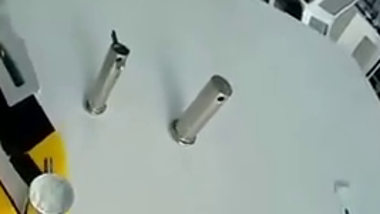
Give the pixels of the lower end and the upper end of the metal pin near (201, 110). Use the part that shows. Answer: (176, 140) and (225, 80)
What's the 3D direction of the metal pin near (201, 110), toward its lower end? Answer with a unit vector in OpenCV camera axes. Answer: (-0.50, 0.61, 0.61)
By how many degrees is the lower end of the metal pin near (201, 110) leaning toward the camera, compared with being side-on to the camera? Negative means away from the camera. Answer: -37
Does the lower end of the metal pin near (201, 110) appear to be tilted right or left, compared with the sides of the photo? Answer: left
